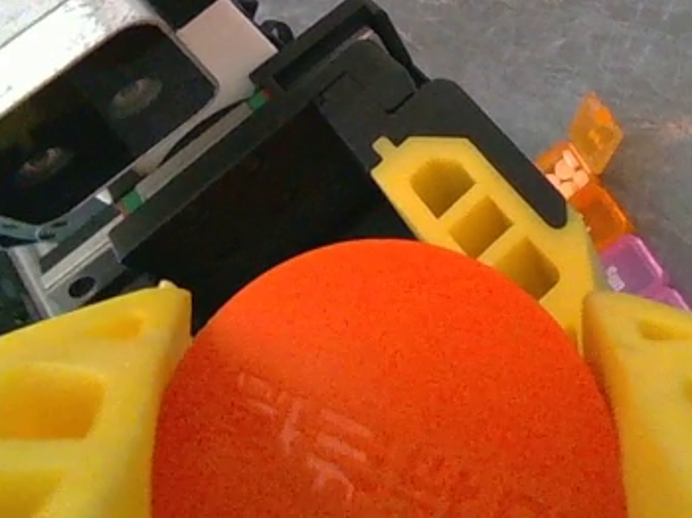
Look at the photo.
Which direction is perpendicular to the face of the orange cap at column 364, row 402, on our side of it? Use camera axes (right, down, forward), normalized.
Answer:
[-0.08, -0.41, -0.91]
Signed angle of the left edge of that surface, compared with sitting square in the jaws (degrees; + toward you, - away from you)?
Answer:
-1
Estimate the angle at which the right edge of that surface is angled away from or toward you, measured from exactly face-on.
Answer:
toward by 4 degrees
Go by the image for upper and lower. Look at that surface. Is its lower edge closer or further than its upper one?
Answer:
closer
